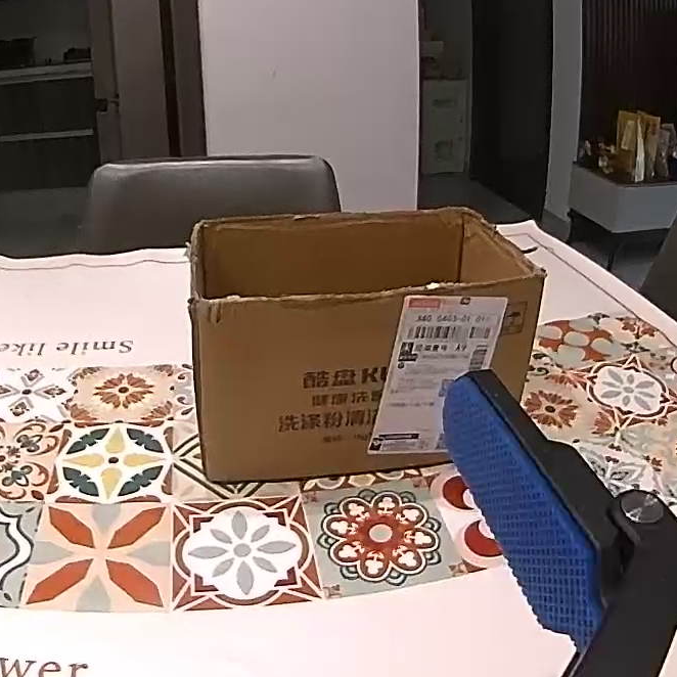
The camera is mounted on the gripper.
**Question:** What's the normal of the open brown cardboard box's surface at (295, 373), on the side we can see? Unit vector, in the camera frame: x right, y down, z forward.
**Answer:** x=0.18, y=0.51, z=-0.84

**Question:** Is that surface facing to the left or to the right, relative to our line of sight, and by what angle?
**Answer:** 8° right

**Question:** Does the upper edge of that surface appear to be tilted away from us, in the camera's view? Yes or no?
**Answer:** no

